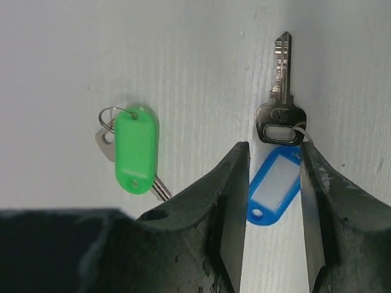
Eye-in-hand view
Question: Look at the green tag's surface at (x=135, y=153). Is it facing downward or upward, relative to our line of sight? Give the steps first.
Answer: Normal (right, down, forward): [-0.38, 0.37, -0.85]
Result: down

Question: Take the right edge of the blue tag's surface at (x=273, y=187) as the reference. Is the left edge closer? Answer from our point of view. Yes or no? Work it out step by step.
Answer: Normal (right, down, forward): [-0.39, 0.35, -0.85]
Result: no

